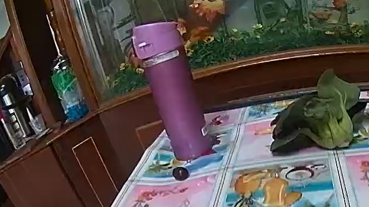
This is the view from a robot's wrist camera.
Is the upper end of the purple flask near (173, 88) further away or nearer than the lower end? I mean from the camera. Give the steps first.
Ends: upper (153, 19); lower (196, 158)
Axis, lower to upper (right, down, forward): [-0.31, -0.92, -0.25]
Result: Nearer.
